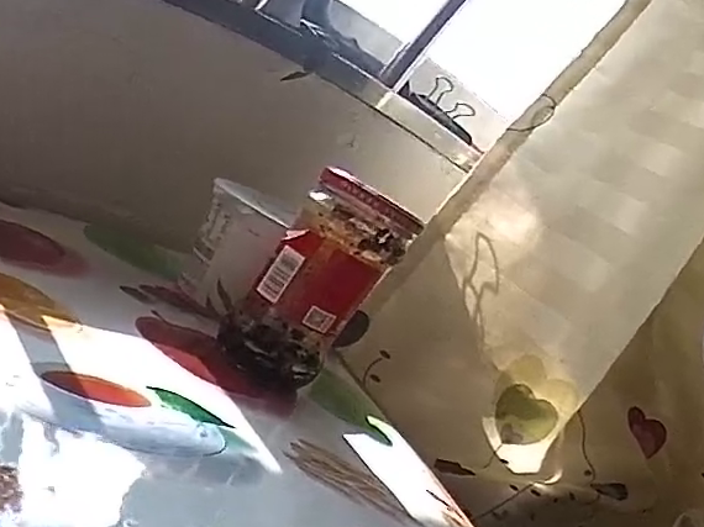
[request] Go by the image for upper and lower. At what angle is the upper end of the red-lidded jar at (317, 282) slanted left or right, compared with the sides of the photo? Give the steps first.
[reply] Ends: upper (379, 192); lower (255, 375)
Result: 34° right
